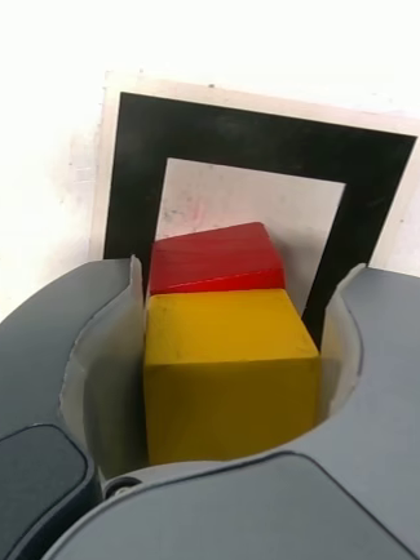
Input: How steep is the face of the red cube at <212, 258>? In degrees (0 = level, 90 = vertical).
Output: 89°
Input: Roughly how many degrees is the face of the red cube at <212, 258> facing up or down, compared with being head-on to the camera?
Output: 67° up
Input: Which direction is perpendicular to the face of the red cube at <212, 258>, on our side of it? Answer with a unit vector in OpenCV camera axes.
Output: (-0.13, -0.90, -0.42)
